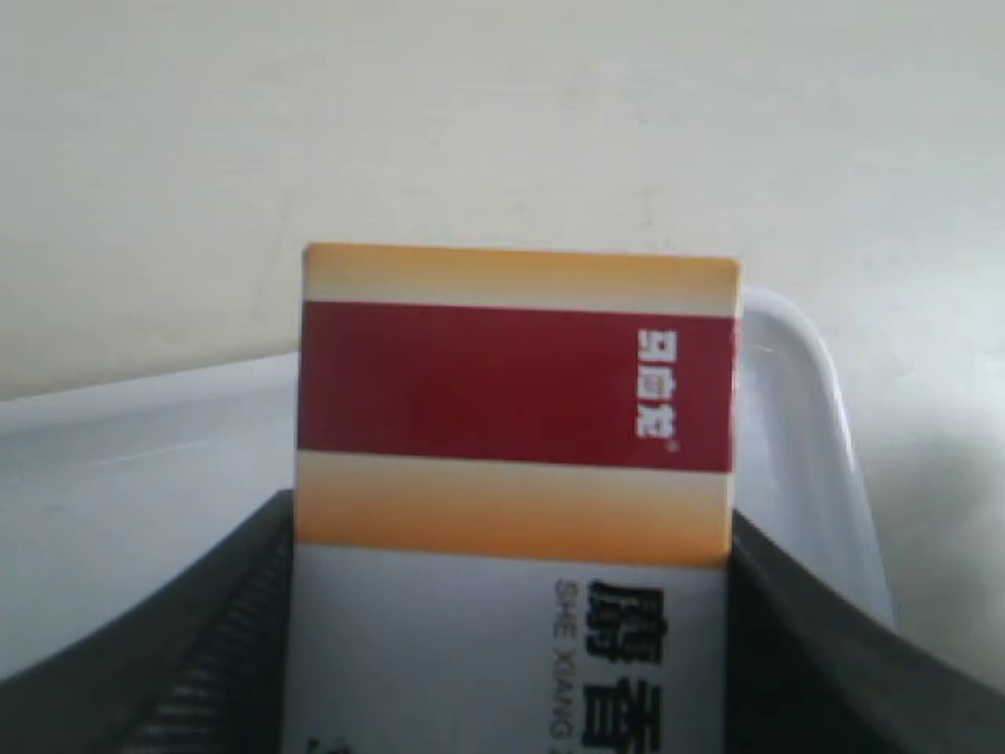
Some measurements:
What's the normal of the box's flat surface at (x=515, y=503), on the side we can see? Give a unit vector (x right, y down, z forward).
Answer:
[-0.03, 0.02, -1.00]
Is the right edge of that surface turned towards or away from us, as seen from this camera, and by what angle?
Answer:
1° towards us
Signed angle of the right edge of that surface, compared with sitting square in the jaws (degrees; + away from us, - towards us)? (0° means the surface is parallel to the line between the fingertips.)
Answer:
-2
